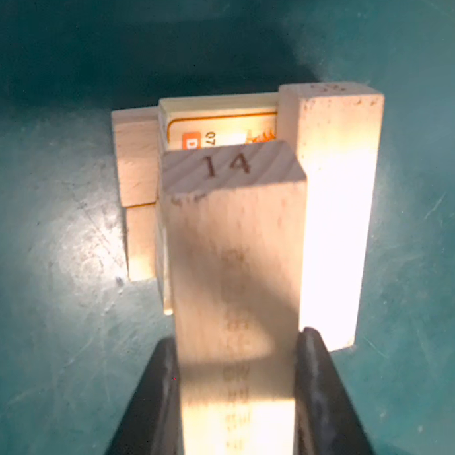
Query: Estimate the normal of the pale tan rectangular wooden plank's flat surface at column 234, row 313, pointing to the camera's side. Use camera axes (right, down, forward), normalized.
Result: x=0.12, y=0.54, z=-0.83
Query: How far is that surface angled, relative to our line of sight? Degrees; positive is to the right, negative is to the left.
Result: 10
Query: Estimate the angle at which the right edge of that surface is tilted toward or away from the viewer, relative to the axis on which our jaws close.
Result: away by 7 degrees
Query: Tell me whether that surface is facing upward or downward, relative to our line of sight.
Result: down
